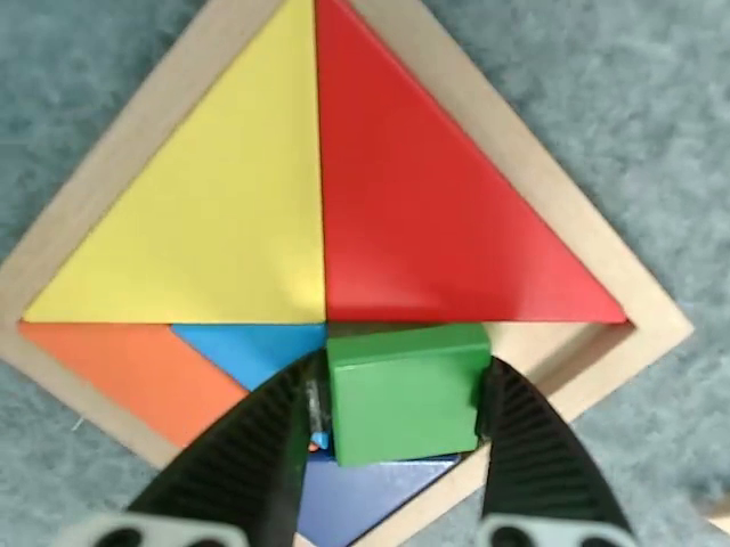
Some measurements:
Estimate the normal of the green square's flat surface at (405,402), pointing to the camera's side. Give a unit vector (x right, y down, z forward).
(0.12, 0.48, -0.87)
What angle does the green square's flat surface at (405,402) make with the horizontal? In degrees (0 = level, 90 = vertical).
11°
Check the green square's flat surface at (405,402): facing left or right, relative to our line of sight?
right
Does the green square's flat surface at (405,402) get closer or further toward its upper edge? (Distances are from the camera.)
closer
